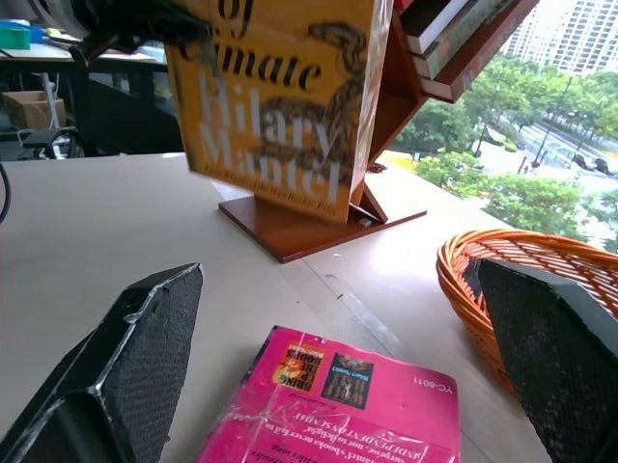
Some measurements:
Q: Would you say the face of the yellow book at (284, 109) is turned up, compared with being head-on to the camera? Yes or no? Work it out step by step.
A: Normal (right, down, forward): x=-0.41, y=0.63, z=-0.66
Result: No
